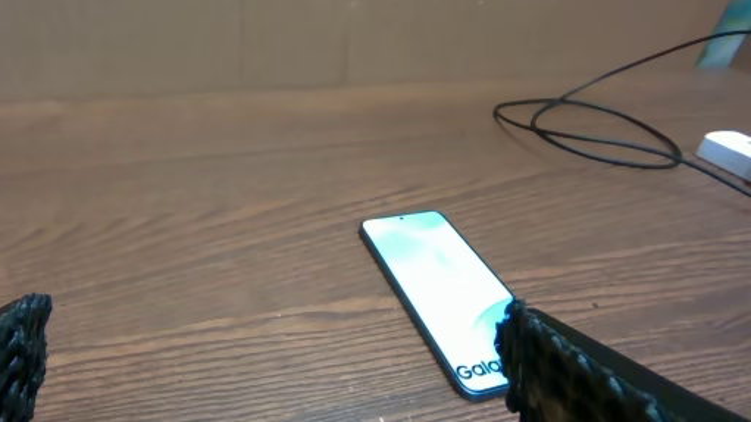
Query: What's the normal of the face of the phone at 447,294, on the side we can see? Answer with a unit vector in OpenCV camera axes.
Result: x=0.14, y=-0.80, z=-0.58
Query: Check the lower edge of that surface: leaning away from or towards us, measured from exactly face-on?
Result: Towards
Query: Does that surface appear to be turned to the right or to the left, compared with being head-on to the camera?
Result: Right
